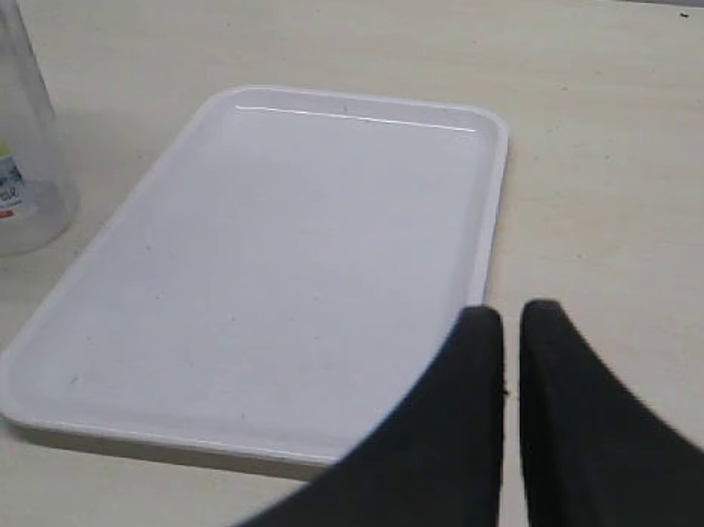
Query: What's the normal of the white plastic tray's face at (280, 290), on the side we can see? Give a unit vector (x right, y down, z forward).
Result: x=-0.06, y=-0.72, z=-0.69
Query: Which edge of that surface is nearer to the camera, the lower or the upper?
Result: The lower edge
